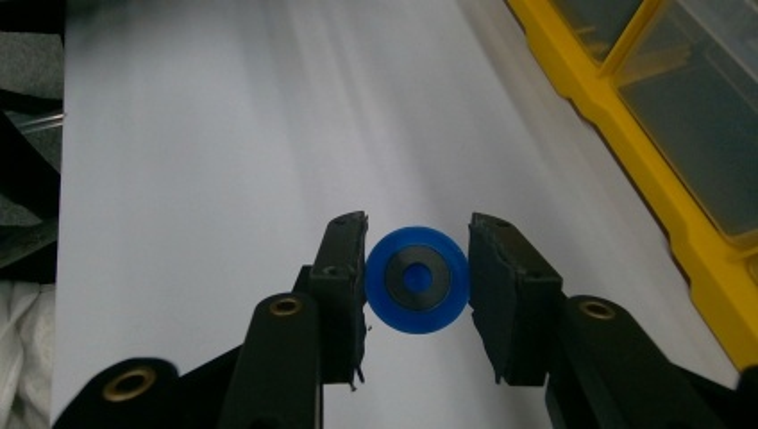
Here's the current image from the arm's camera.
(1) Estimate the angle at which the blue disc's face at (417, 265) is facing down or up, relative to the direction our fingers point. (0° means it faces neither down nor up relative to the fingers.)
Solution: up by 30°
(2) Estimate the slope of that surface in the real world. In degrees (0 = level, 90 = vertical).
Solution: 12°
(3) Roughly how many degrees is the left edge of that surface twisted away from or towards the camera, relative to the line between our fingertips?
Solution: away from the camera by 5°
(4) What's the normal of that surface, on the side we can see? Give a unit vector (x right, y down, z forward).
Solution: x=-0.09, y=-0.20, z=-0.98
